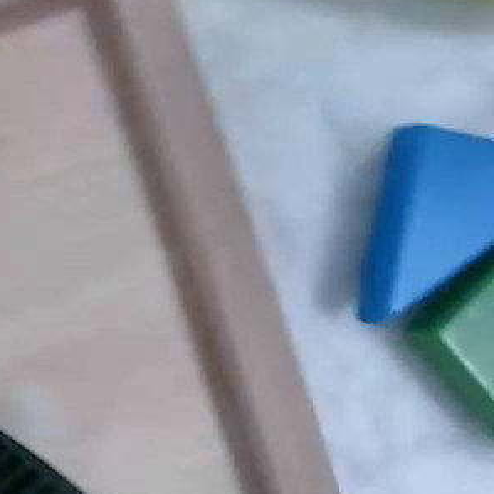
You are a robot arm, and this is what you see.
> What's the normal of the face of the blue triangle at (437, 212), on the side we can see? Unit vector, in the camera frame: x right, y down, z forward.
[0.45, 0.06, -0.89]
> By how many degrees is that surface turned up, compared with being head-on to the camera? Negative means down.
-2
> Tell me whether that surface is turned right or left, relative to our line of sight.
Right.
